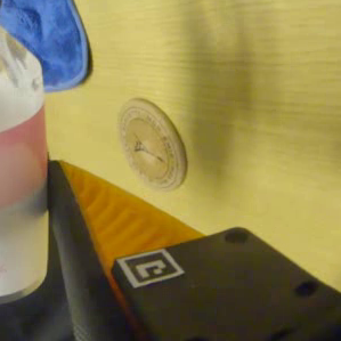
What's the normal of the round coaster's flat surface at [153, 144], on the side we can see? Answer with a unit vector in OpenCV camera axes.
(-0.75, 0.45, -0.48)
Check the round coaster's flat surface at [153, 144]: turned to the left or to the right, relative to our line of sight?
Left.
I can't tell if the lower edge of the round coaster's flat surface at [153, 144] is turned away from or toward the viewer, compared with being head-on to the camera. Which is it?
Away.
